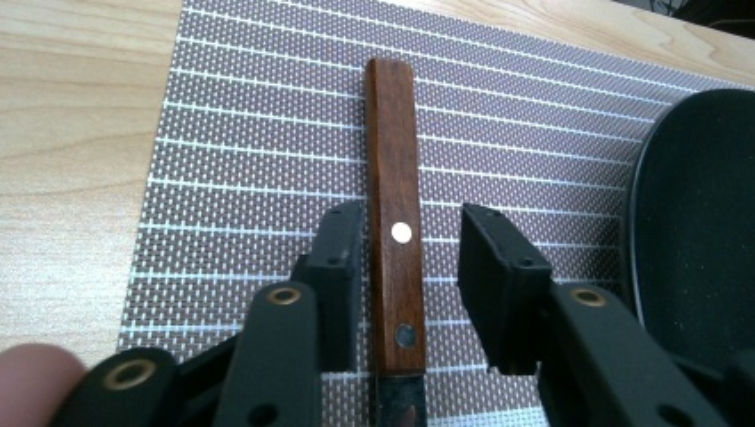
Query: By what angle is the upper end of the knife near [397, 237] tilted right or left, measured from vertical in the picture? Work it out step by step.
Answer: Ends: upper [390, 58]; lower [403, 425]
Result: left by 2°
